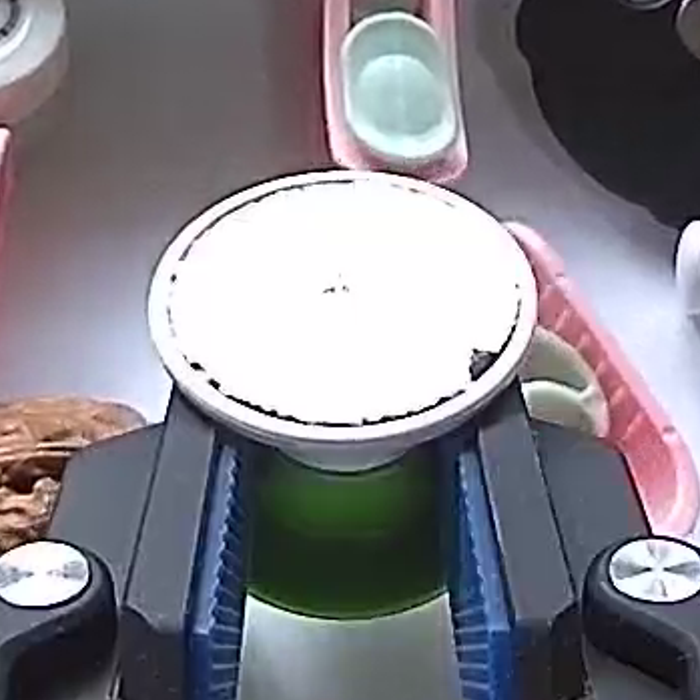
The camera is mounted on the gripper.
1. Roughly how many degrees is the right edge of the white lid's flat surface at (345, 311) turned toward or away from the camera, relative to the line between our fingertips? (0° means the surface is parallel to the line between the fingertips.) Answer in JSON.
{"direction": "none", "degrees": 0}
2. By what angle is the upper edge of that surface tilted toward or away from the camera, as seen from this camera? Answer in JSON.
{"direction": "away", "degrees": 41}
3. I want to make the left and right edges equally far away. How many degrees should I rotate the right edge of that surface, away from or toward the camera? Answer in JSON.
{"turn": "toward", "degrees": 1}
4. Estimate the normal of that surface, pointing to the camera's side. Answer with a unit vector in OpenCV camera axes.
x=0.02, y=-0.63, z=-0.77
